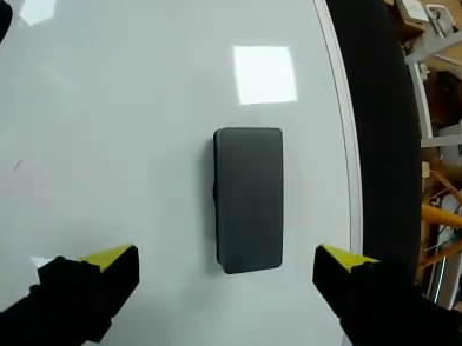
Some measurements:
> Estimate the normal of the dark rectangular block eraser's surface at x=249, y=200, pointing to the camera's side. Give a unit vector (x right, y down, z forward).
[0.16, 0.01, -0.99]
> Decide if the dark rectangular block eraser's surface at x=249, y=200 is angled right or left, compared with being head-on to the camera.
Right.
